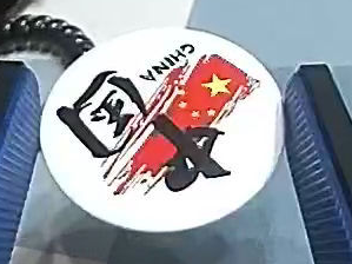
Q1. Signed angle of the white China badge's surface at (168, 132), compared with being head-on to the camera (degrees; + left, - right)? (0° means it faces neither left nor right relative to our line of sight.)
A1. 2

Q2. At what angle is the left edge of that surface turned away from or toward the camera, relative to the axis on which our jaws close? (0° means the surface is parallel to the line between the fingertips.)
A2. Away by 3 deg.

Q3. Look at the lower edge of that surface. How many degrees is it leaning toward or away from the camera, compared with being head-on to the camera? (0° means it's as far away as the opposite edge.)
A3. Toward by 28 deg.

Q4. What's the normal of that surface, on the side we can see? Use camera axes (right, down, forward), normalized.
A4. [-0.03, -0.47, -0.88]

